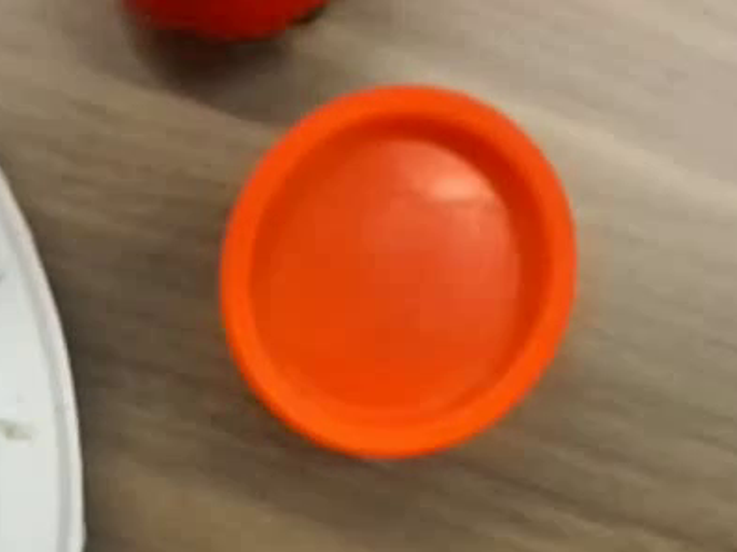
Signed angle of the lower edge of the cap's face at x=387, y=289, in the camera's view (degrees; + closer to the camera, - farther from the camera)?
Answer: 1
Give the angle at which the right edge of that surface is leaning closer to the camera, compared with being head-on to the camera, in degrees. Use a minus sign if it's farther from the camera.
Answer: -8
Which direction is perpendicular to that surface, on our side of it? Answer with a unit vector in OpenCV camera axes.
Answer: [0.13, -0.02, -0.99]
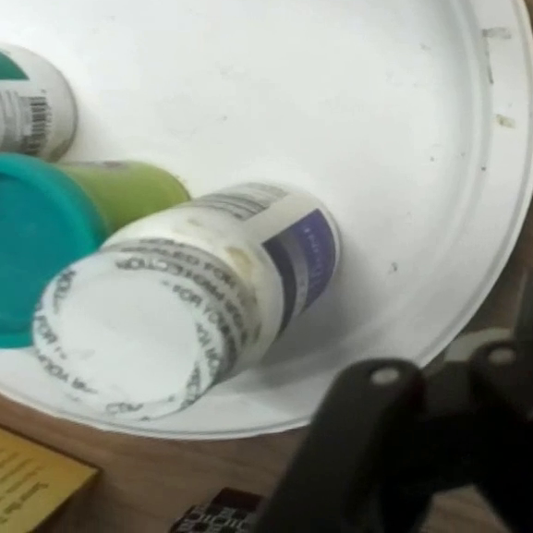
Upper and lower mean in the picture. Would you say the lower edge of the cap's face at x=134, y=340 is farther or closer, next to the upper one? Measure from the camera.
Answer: farther
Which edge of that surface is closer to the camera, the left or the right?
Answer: right
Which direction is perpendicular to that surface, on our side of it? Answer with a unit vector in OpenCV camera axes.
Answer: [-0.34, 0.27, -0.90]
